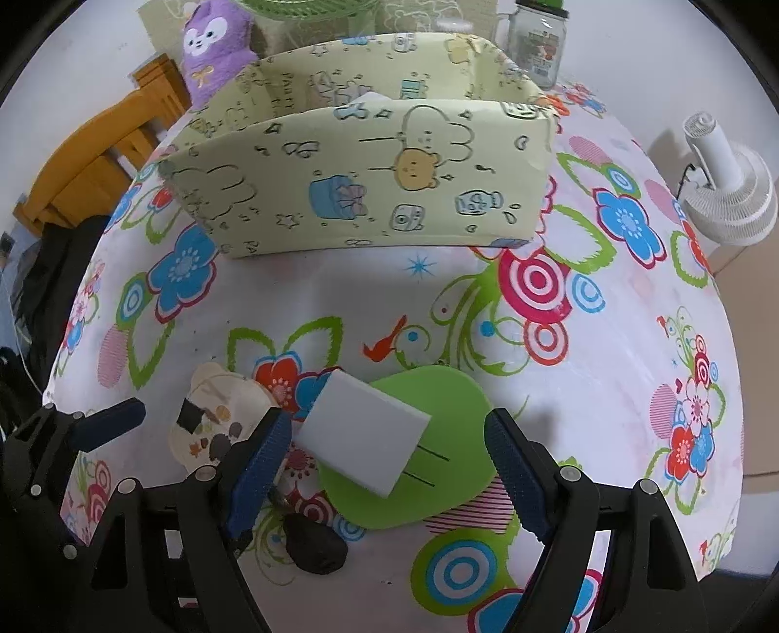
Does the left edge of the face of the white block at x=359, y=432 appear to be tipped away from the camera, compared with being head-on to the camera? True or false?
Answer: True
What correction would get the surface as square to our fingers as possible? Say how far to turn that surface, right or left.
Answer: Turn it 8 deg right
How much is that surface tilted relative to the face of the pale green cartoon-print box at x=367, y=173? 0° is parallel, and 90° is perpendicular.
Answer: 90 deg
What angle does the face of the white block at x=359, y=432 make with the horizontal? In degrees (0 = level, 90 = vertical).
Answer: 2 deg
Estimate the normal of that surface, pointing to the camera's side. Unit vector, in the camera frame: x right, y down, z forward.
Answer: [-0.10, -0.42, -0.90]
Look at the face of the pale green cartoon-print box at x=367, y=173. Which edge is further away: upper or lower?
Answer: The lower edge
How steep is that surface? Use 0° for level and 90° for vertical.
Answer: 89 deg
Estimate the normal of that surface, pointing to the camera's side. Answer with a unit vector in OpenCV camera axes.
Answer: [-0.04, 0.91, -0.41]
